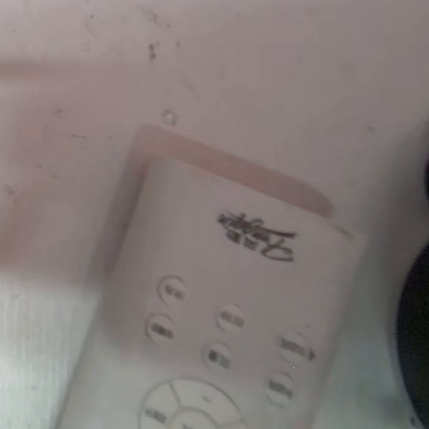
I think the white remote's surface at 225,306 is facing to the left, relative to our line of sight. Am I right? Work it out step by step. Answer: Normal (right, down, forward): (0.42, 0.17, -0.89)
Result: No
